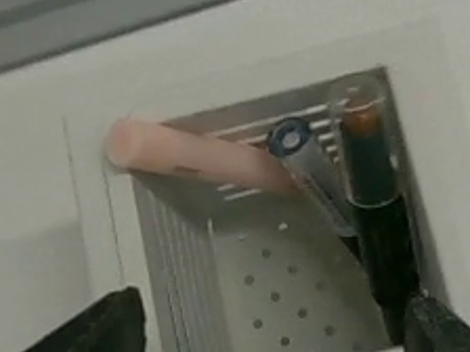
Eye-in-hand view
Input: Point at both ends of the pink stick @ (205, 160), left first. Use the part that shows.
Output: (104, 140) and (303, 179)
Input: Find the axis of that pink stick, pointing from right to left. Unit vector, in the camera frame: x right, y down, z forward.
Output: [-0.72, -0.13, -0.69]
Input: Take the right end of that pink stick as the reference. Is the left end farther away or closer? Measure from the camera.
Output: closer
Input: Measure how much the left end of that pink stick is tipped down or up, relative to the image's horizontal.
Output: up by 11°
